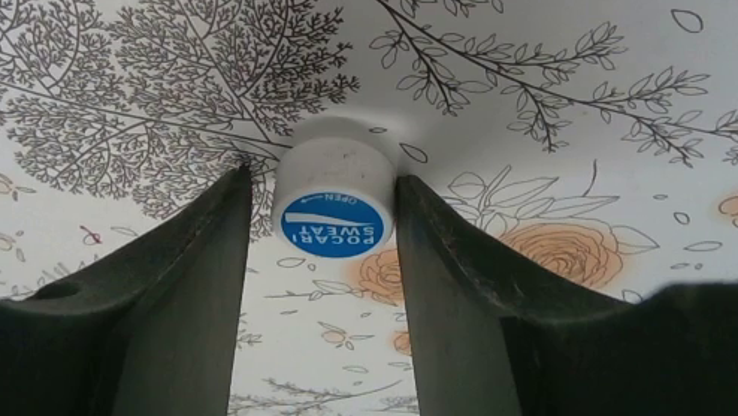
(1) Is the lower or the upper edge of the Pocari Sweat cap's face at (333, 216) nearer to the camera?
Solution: The upper edge
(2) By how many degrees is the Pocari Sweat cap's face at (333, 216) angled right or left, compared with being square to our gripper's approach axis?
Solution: 1° left
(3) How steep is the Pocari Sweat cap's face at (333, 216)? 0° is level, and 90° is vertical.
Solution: 6°
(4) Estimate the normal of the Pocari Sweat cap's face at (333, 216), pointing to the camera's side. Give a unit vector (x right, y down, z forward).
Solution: (0.02, 0.71, -0.71)
